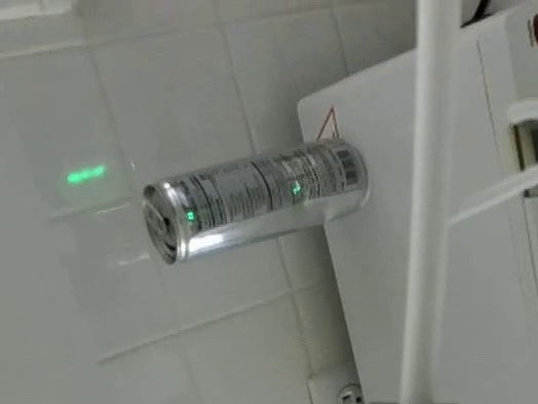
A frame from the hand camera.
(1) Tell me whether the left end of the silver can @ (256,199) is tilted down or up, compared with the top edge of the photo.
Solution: Down.
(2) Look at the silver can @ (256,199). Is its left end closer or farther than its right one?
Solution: Closer.
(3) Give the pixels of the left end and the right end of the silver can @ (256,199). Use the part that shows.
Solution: (147,232) and (365,166)
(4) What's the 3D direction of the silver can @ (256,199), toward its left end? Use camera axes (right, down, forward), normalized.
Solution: [-0.85, 0.26, -0.46]
